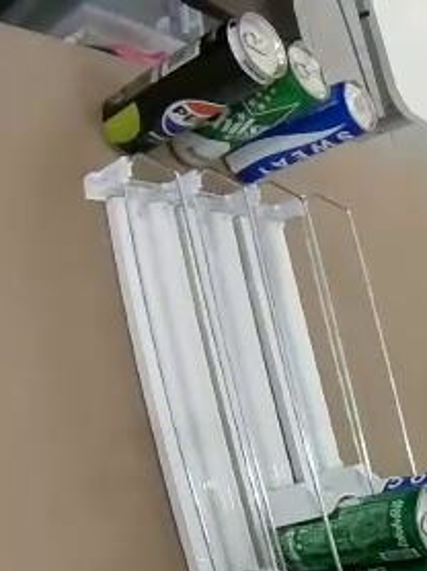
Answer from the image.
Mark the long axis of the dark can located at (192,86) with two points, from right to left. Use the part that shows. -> (278,36) and (108,141)
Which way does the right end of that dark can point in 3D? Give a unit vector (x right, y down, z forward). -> [0.74, -0.34, -0.58]
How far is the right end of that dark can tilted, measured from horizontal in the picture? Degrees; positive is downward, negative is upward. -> -32
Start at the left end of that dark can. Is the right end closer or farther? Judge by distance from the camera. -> closer
